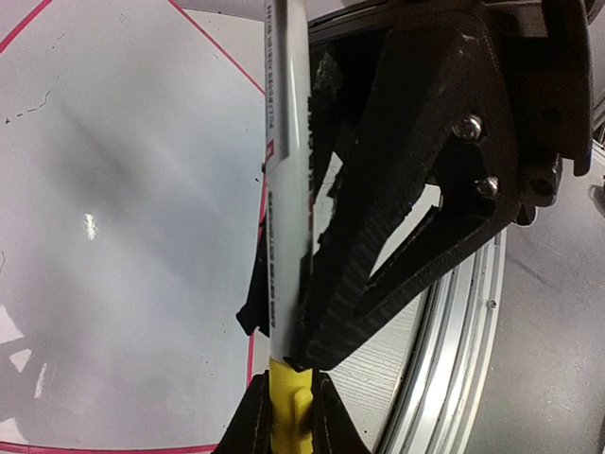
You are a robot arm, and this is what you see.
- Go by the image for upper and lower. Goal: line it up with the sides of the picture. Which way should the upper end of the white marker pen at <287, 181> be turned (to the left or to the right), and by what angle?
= 0 deg
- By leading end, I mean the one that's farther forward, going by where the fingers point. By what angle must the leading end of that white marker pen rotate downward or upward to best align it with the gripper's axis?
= turn it 73 deg downward
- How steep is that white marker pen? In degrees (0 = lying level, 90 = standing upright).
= 36 deg
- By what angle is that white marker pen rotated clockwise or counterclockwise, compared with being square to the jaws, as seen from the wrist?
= 1 deg clockwise
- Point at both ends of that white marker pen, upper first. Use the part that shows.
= <289, 0> and <287, 361>
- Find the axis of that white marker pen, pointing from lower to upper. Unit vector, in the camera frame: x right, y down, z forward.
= [0.01, -0.99, -0.16]
